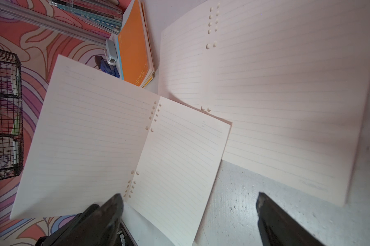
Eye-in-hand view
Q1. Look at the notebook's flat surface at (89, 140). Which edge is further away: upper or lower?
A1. the lower edge

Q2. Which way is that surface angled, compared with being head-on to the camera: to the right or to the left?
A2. to the right

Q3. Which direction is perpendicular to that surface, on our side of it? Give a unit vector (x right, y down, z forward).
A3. (0.66, 0.29, -0.69)

